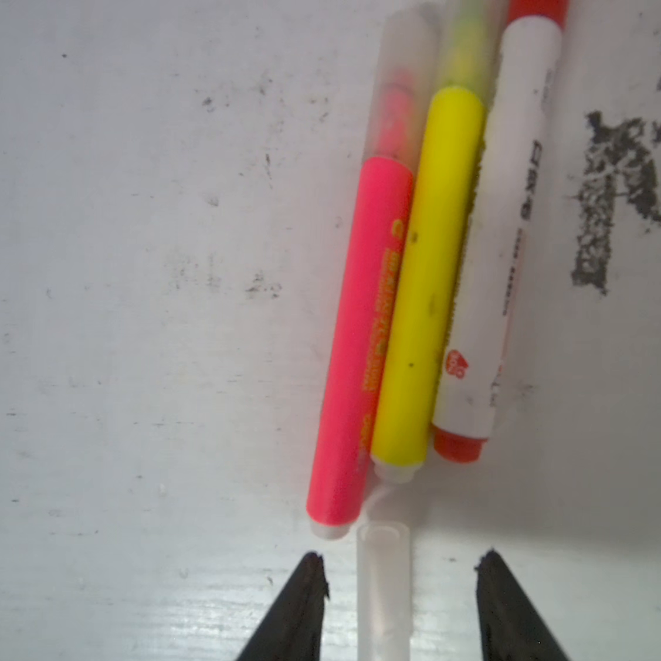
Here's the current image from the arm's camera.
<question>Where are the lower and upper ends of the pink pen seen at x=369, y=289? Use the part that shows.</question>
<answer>x=327, y=538 and x=418, y=3</answer>
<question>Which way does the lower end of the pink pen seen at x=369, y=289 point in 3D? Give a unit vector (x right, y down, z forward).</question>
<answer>x=-0.18, y=0.98, z=0.00</answer>
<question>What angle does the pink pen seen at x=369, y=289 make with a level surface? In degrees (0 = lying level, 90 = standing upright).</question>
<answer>2 deg</answer>
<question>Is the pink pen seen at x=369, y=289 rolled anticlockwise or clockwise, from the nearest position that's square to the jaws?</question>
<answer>clockwise</answer>
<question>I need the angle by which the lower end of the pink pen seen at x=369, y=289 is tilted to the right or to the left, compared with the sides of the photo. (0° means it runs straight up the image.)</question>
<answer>10 deg to the left</answer>
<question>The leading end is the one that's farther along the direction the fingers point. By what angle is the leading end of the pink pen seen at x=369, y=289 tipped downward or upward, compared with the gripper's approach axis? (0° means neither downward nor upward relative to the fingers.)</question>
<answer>64 deg upward</answer>
